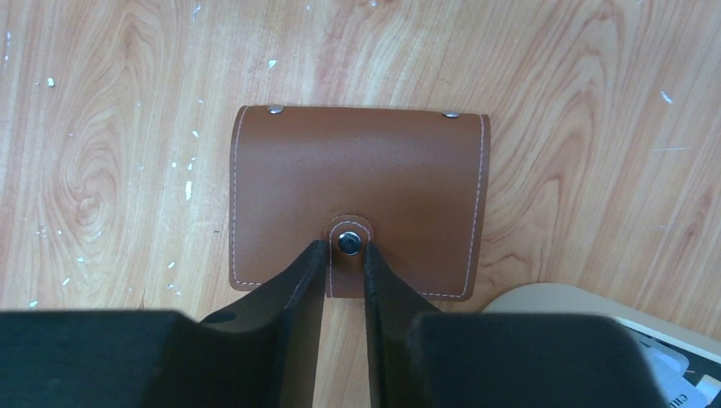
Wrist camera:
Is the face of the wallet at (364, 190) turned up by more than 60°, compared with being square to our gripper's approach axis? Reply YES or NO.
NO

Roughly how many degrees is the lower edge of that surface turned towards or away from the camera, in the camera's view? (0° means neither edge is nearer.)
Away by 4°.

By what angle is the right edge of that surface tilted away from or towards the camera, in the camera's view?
Towards by 1°.

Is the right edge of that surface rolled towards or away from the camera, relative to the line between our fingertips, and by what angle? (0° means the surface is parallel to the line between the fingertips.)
Towards by 1°.

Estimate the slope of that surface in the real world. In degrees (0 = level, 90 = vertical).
2°.

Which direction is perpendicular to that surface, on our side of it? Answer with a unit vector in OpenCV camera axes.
x=-0.02, y=0.11, z=-0.99

